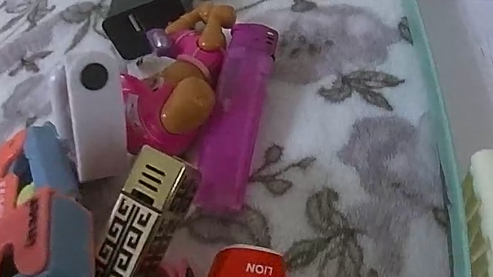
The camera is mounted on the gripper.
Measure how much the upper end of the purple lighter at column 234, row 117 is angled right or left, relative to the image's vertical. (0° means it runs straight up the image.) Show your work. Ends: upper column 255, row 23; lower column 215, row 213
Result: right by 12°
